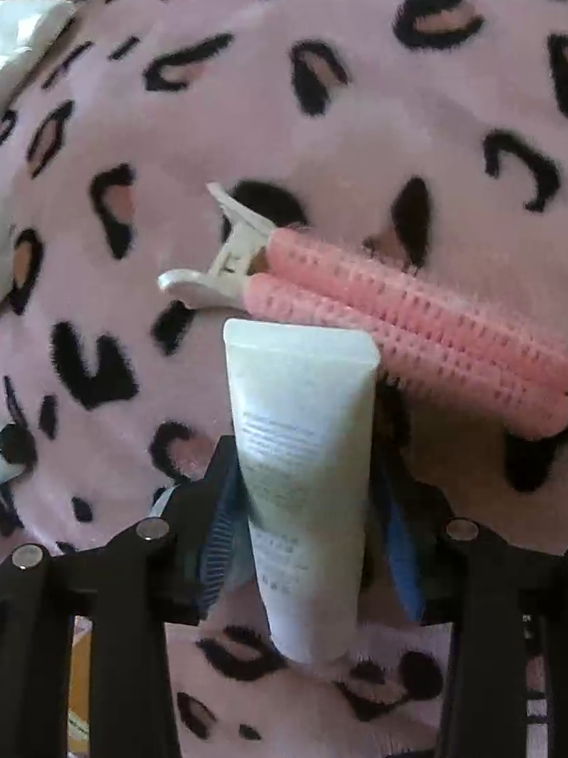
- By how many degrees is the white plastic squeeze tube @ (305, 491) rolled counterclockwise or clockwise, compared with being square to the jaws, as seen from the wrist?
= 2 degrees counterclockwise
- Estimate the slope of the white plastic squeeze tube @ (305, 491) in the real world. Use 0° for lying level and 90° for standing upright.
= 17 degrees
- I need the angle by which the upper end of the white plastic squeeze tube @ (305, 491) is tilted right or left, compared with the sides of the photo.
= 3 degrees left
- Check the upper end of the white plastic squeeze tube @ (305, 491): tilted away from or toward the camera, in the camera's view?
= Toward the camera
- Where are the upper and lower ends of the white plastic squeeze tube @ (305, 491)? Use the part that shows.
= (297, 316) and (313, 663)
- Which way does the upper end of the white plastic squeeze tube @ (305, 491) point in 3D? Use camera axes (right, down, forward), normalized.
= [-0.05, -0.92, -0.39]
